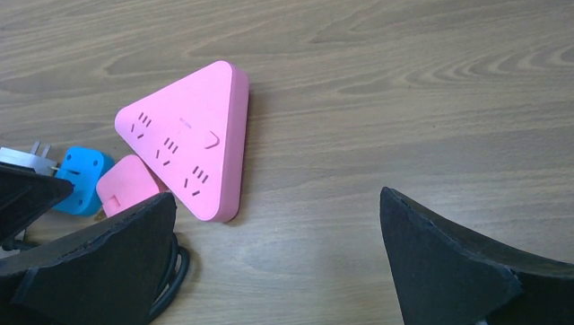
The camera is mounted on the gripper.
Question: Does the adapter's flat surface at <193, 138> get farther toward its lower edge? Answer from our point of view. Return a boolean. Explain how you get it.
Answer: Normal (right, down, forward): [-0.39, -0.13, -0.91]
Result: false

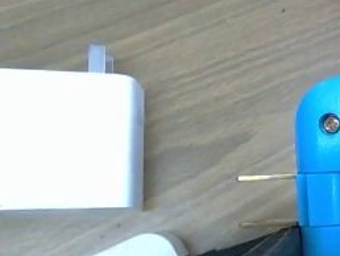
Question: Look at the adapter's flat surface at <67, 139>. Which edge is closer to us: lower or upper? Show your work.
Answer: Normal (right, down, forward): [-0.12, -0.21, -0.97]
Result: lower

